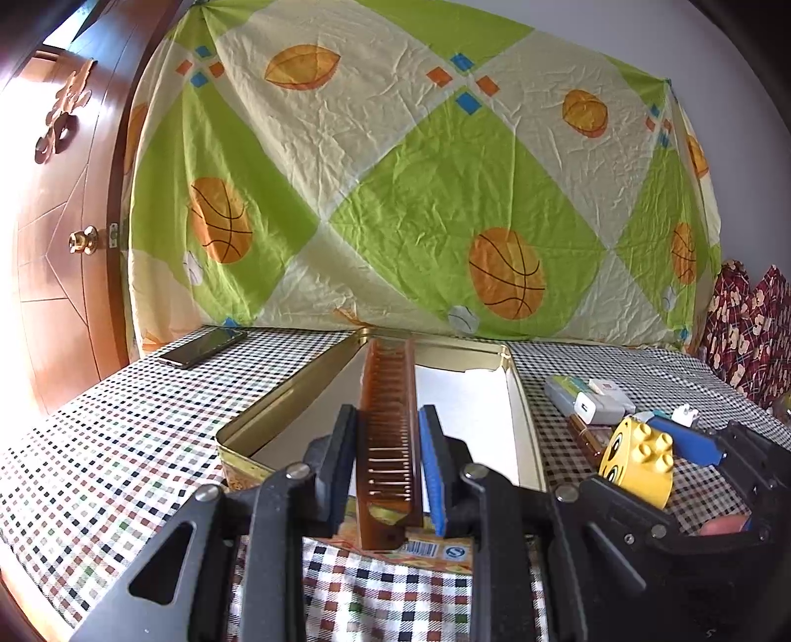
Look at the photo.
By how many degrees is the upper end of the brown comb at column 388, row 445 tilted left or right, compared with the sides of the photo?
Right by 1 deg

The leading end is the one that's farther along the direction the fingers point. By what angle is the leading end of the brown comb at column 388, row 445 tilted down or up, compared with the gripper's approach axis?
Up by 30 deg

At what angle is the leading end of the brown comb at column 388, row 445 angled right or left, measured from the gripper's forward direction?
Right by 1 deg

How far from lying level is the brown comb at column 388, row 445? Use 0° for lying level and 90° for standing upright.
27 deg

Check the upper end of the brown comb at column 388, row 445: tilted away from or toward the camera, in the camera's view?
Away from the camera

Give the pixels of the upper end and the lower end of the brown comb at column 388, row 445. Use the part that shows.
column 389, row 339 and column 386, row 550

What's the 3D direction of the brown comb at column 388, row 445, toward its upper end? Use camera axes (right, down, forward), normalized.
[-0.01, -0.67, 0.75]

